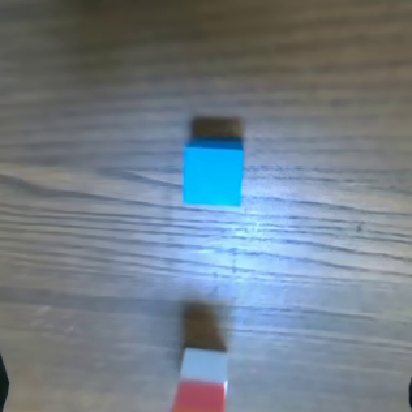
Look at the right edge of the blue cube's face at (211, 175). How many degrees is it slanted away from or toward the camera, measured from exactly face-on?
toward by 4 deg
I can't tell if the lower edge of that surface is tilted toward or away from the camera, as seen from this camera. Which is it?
away
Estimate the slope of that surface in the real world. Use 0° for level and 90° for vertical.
1 deg
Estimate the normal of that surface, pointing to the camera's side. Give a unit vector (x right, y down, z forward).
[-0.08, 0.24, -0.97]
